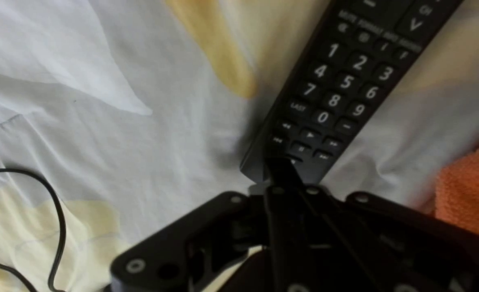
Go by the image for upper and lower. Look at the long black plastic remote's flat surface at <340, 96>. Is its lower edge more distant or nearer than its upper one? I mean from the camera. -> More distant.
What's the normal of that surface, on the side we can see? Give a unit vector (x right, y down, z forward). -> x=-0.06, y=0.52, z=-0.85
